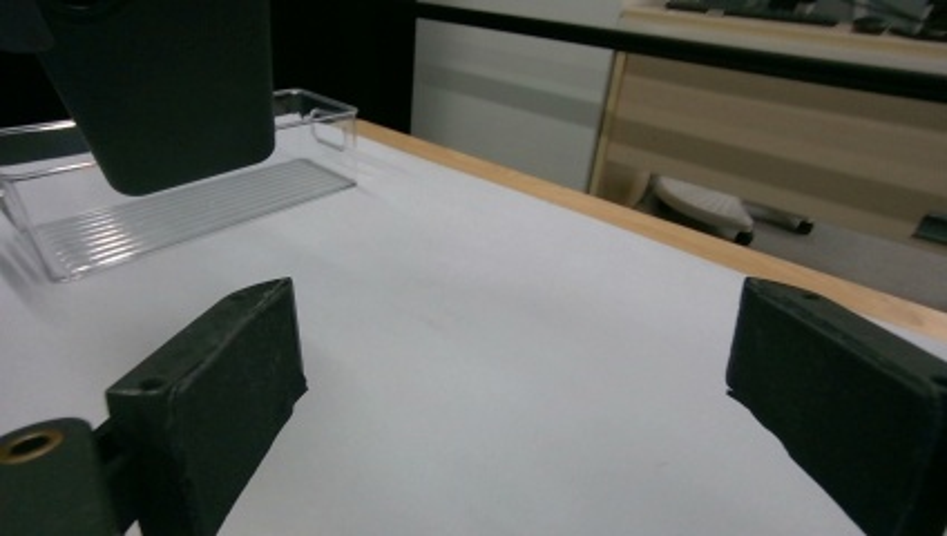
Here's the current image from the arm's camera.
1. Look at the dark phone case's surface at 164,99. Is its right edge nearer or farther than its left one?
Farther
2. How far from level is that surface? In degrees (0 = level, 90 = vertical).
70°
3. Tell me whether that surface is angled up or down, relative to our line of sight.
Down
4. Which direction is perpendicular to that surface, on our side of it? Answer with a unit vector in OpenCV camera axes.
[0.63, 0.68, -0.36]
